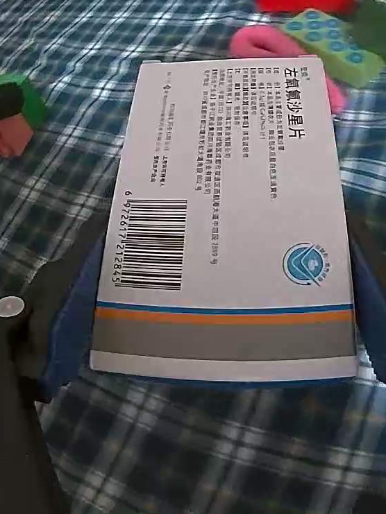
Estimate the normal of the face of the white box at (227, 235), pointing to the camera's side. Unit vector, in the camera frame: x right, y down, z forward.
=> x=-0.15, y=-0.31, z=-0.94
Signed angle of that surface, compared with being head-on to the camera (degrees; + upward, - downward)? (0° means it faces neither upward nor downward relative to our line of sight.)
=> 21
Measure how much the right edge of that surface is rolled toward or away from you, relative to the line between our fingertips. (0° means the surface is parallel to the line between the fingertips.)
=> 5° toward
